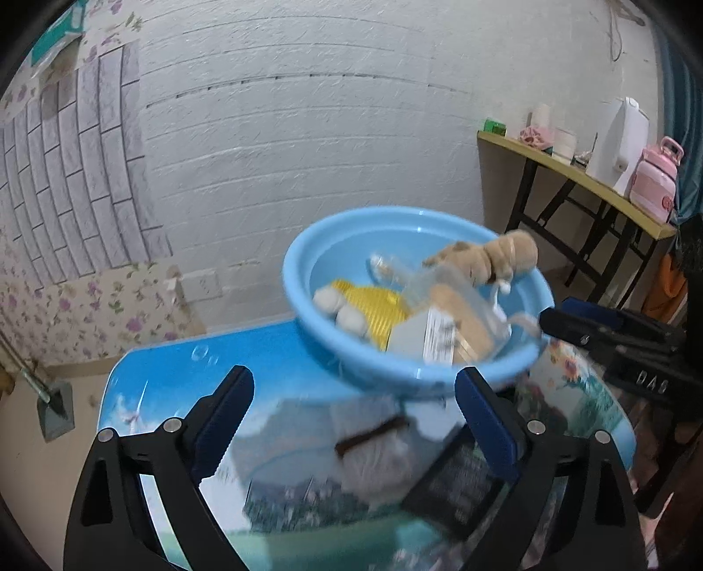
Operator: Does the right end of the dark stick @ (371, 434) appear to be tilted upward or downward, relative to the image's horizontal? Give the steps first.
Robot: Ends: right (408, 417); left (334, 449)
Result: upward
